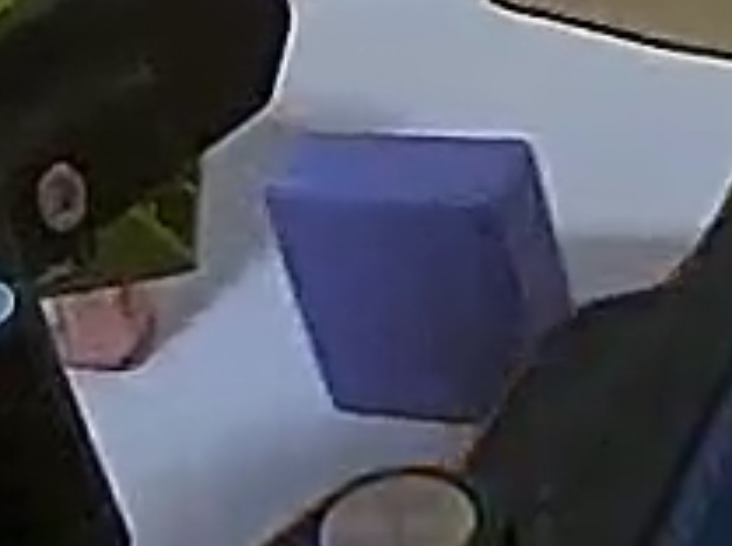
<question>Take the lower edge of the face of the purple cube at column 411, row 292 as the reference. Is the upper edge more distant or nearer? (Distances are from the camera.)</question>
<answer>nearer</answer>
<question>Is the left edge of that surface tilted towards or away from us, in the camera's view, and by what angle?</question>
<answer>25° away from us</answer>
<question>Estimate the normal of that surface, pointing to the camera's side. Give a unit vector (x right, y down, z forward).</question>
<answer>[-0.38, 0.51, -0.77]</answer>
